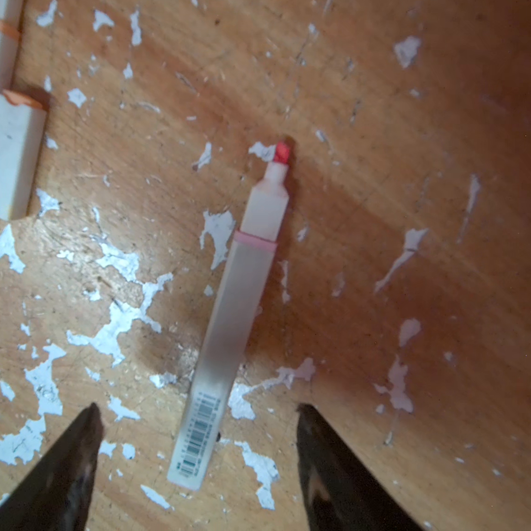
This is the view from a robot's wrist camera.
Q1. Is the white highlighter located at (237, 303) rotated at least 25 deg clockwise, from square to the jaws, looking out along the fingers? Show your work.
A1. Ends: upper (285, 143); lower (181, 486)
Axis, lower to upper (right, down, forward): x=0.31, y=-0.92, z=-0.24
Fingers: x=-0.19, y=-0.50, z=0.84
Result: nope

